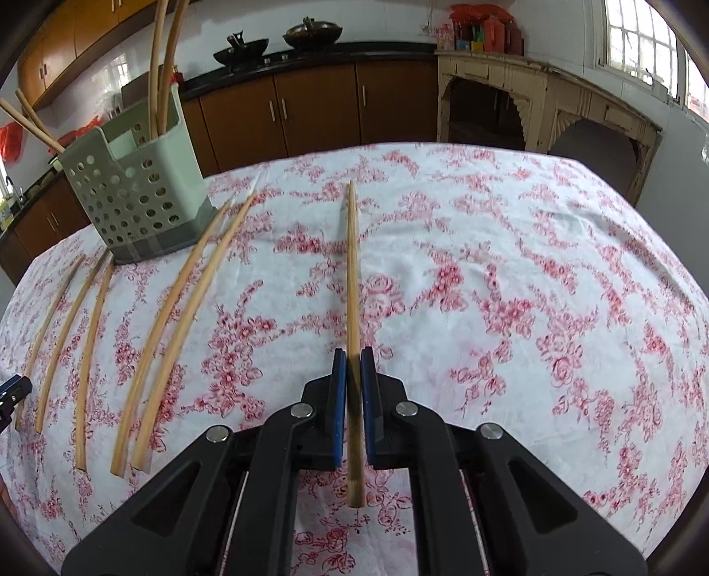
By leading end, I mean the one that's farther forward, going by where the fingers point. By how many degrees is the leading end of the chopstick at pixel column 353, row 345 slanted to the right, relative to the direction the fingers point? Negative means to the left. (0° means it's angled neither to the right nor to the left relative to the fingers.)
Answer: -1
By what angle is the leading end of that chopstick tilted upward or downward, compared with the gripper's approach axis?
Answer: up by 31°
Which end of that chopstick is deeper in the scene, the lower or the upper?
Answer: upper
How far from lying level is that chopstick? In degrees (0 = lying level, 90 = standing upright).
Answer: 2°
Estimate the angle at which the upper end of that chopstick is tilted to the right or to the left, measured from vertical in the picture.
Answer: left by 1°
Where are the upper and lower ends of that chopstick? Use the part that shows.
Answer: column 352, row 181 and column 355, row 507
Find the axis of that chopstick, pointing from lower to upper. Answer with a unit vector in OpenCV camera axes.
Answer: [-0.01, -0.72, 0.69]
